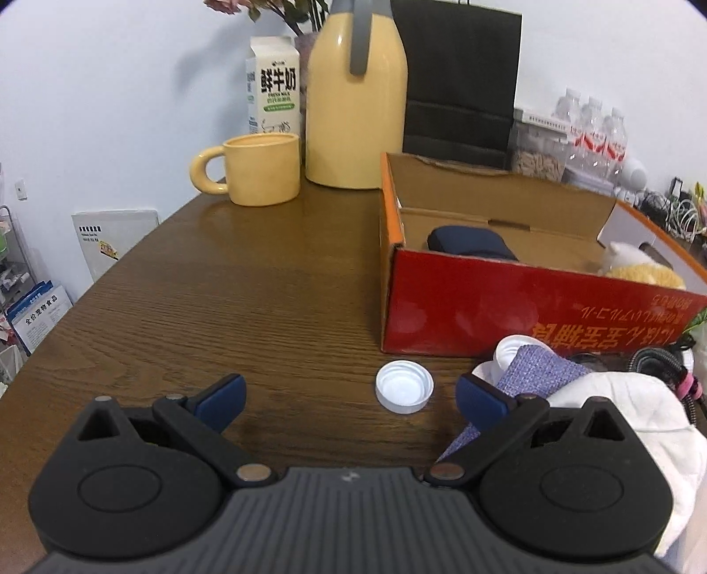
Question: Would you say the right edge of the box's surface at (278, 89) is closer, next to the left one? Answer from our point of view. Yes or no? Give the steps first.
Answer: Normal (right, down, forward): x=0.47, y=0.49, z=-0.74
Result: no

